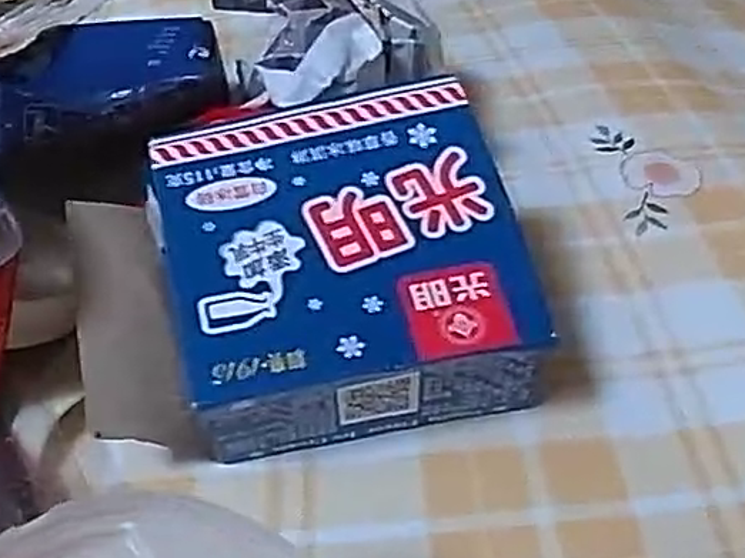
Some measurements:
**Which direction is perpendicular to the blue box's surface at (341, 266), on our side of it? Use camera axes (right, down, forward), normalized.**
(0.00, -0.53, -0.85)

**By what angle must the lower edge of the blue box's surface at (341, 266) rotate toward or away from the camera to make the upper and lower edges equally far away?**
turn it away from the camera by 33 deg

